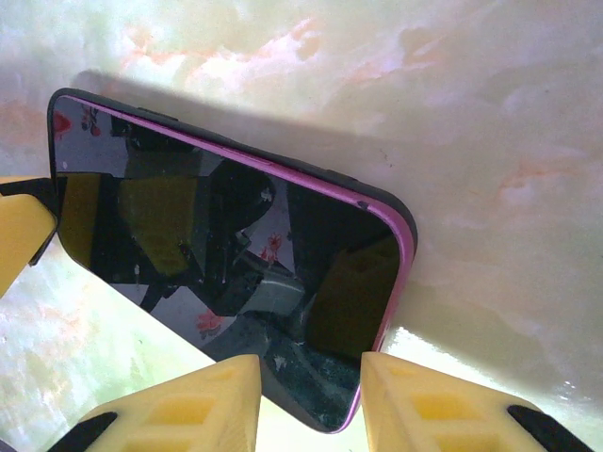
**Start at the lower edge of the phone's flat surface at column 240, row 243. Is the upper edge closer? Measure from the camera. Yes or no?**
yes

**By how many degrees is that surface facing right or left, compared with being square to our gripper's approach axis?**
left by 29°

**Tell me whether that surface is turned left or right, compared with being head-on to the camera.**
left

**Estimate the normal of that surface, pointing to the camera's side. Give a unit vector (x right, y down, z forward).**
x=-0.50, y=0.26, z=-0.83

